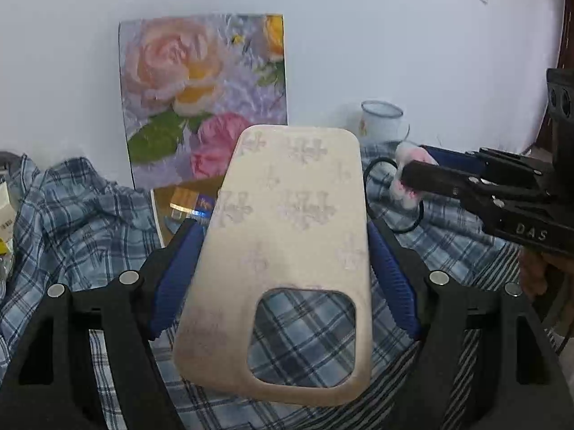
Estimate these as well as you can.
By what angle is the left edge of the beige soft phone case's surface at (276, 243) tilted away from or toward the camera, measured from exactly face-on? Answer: Away by 2 deg.
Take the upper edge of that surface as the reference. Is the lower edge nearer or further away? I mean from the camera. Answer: Nearer.
